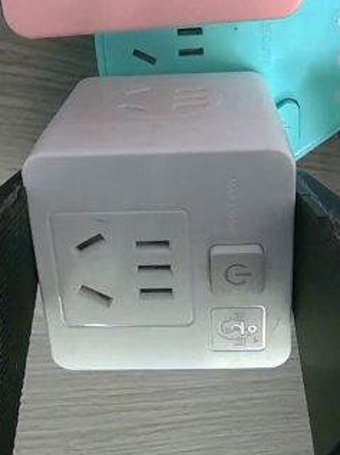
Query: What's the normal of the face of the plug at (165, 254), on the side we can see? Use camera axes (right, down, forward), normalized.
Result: [-0.04, 0.48, -0.88]
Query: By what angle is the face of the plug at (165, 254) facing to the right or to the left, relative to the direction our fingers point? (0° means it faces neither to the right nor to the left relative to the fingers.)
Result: Left by 2 degrees
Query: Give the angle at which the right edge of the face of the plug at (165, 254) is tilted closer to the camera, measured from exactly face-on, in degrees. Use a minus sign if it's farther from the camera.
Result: 3
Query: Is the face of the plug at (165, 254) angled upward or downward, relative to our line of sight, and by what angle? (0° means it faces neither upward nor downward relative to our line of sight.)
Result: Down by 31 degrees
